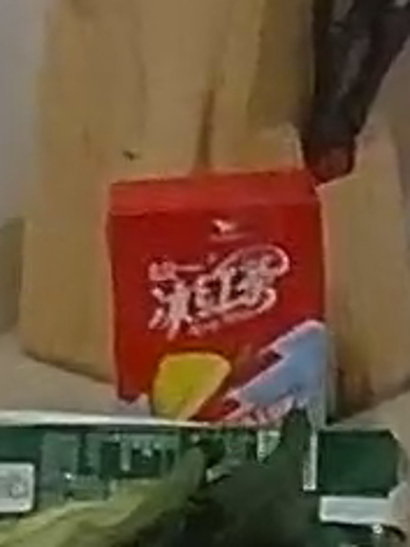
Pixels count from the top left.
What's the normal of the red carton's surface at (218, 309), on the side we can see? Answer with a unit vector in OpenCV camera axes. (0.00, 0.26, -0.97)
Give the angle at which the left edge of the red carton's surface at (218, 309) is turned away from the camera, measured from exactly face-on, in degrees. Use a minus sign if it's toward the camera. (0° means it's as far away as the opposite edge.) -1
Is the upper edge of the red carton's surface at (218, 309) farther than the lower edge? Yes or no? no
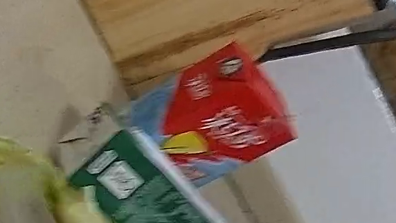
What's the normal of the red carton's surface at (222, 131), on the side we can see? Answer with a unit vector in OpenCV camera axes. (0.13, 0.68, -0.72)
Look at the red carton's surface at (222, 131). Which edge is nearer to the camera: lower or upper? the upper edge
